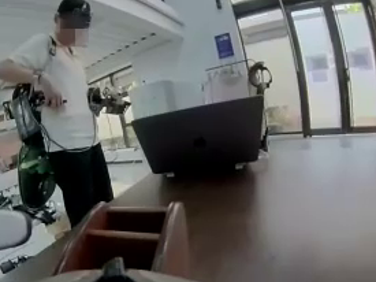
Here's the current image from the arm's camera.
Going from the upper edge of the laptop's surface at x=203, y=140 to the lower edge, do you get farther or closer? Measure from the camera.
farther
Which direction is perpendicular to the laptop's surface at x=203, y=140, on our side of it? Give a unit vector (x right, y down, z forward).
x=0.05, y=0.71, z=-0.70
